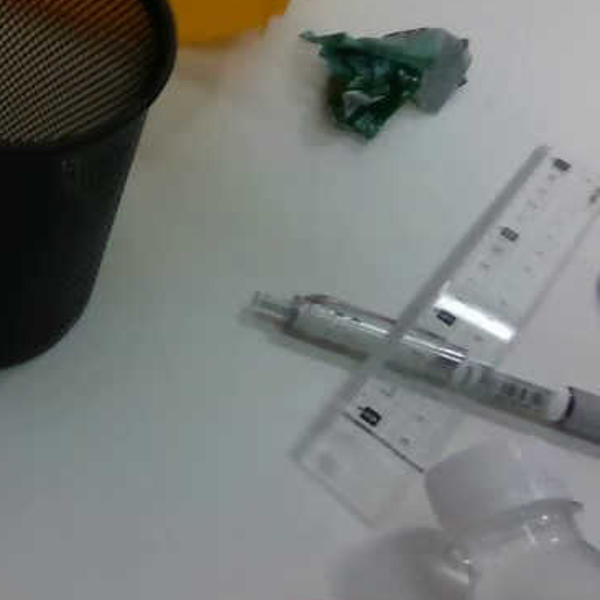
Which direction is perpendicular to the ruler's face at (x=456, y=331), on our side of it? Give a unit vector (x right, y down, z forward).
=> [0.32, -0.51, -0.80]
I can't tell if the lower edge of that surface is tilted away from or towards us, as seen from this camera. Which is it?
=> towards us
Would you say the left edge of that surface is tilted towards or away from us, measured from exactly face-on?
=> towards us
